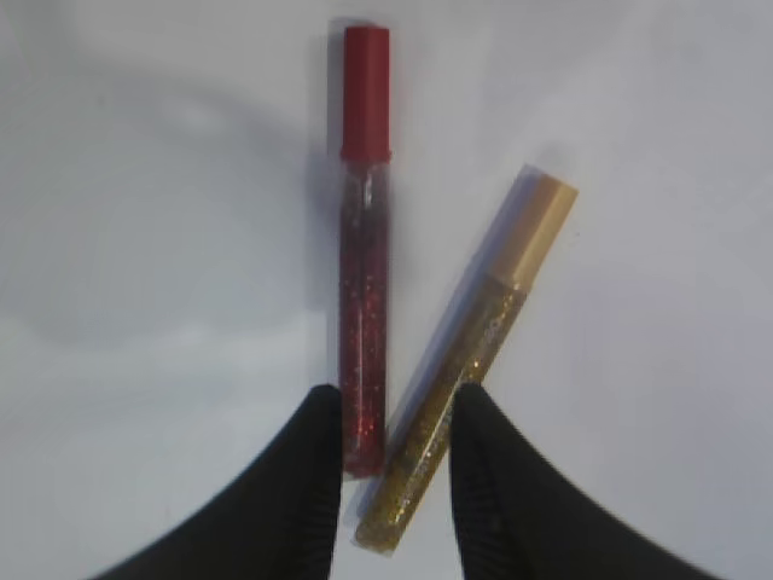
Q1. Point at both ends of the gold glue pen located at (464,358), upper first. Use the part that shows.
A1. (553,177) and (371,552)

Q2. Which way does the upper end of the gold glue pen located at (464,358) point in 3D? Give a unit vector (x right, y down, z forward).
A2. [0.40, -0.89, -0.23]

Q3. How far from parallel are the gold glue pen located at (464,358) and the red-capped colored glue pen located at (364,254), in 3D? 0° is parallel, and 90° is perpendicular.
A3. 23 degrees

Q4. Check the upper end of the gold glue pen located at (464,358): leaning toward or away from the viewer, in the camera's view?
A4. toward

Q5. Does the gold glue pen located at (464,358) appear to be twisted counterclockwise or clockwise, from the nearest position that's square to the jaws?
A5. CW

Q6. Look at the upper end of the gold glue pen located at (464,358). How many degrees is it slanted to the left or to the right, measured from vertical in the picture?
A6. 26 degrees right

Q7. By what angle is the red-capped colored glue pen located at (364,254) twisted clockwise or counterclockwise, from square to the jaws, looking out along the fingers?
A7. 0 degrees

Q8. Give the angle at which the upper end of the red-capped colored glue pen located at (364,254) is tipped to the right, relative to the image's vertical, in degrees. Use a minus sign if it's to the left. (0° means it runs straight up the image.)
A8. 0

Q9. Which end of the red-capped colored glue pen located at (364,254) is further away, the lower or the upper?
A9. lower

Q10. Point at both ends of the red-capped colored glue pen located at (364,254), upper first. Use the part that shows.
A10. (366,26) and (363,476)

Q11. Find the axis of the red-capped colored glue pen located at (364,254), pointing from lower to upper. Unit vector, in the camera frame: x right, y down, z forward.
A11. [0.02, -0.95, -0.30]

